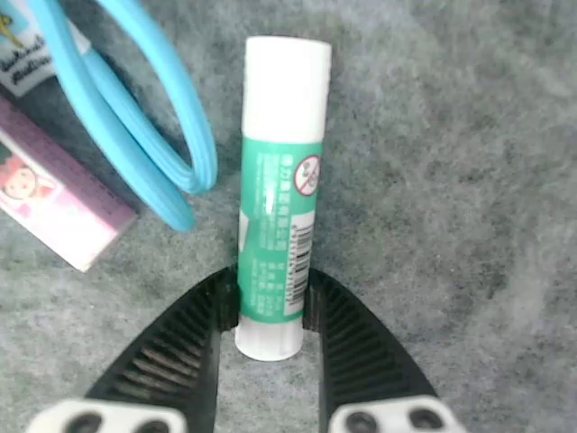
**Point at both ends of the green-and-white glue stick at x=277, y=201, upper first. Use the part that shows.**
x=282, y=37 and x=271, y=361

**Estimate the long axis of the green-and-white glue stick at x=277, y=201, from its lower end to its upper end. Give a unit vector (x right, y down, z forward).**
x=0.04, y=-0.97, z=-0.25

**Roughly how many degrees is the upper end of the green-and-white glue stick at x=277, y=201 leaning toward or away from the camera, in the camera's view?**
15 degrees toward.

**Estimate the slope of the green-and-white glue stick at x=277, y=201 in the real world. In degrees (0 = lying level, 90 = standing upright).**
0 degrees.

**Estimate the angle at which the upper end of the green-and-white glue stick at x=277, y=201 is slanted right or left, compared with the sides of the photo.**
2 degrees right.

